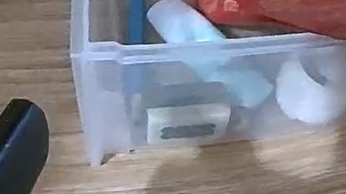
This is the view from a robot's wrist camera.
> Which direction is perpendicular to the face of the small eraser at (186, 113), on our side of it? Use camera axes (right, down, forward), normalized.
[0.15, 0.87, -0.47]
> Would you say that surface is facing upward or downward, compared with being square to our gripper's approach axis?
downward
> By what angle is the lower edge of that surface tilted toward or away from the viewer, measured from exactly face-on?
away from the viewer by 64°
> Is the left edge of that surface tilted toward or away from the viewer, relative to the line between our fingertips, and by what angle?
toward the viewer by 13°
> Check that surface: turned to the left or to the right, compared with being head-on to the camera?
to the right
